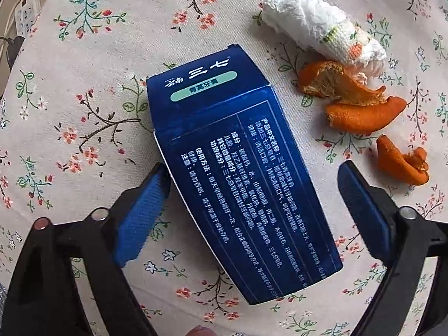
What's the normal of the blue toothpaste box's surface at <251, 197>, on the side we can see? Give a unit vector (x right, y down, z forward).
(0.05, 0.18, -0.98)
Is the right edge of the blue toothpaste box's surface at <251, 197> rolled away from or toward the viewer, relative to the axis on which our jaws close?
away
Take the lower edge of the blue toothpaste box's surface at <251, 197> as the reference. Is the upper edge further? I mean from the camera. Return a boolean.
false
